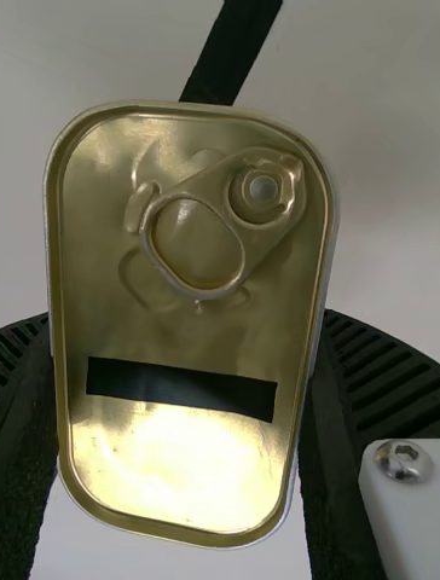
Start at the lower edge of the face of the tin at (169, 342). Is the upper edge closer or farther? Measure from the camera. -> closer
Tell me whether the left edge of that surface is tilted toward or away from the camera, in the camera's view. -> away
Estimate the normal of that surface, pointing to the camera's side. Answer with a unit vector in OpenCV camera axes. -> x=-0.12, y=0.21, z=-0.97
